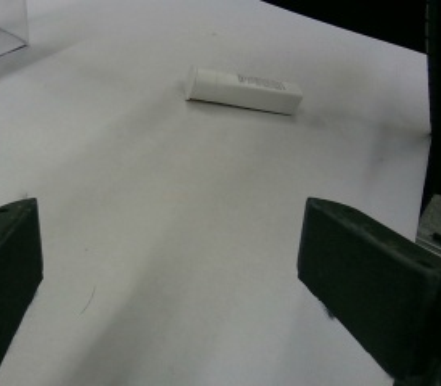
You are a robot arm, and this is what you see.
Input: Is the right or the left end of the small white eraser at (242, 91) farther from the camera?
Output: the right end
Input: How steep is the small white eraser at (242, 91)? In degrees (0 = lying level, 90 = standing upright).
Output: 2°
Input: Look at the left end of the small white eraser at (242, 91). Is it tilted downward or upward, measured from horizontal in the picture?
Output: upward
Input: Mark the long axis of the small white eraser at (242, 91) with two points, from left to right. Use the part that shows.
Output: (187, 81) and (301, 101)
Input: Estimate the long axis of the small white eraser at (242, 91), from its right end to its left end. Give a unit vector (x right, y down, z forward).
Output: x=-0.94, y=-0.13, z=-0.32
